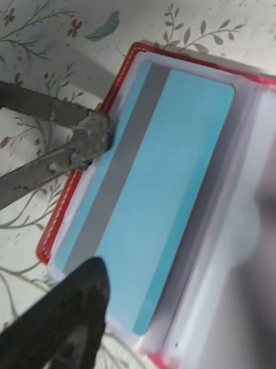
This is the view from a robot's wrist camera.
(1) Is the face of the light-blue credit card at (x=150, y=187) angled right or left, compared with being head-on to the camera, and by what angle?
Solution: 43 degrees left
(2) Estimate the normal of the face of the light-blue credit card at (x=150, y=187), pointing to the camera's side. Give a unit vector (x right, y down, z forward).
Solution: [-0.70, -0.13, -0.70]
